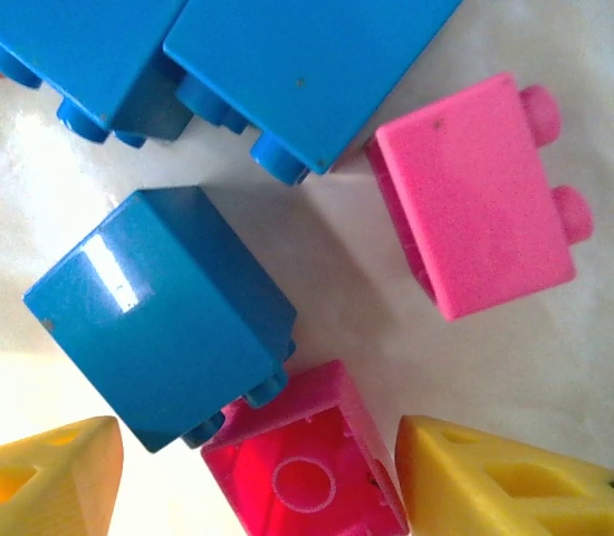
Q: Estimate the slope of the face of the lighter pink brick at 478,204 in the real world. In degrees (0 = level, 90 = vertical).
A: 1°
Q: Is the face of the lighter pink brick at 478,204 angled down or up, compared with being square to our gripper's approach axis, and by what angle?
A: up by 14°
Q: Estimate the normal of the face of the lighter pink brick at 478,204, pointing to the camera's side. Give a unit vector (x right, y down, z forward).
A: [-0.06, 0.19, -0.98]
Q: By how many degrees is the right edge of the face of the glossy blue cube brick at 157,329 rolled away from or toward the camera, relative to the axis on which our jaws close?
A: toward the camera by 10°
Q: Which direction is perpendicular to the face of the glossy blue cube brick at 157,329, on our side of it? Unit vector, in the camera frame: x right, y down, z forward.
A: [-0.07, 0.21, -0.98]
